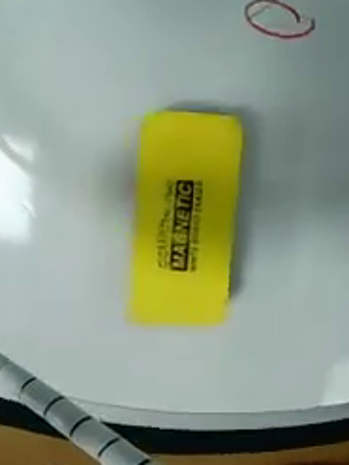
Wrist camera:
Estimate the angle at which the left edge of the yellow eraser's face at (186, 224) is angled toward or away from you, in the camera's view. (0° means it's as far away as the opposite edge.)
toward by 2°
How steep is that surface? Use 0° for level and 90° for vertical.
1°
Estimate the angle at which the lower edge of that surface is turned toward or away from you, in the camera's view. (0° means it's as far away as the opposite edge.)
away by 14°
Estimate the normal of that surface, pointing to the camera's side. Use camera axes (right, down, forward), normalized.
(0.01, 0.25, -0.97)
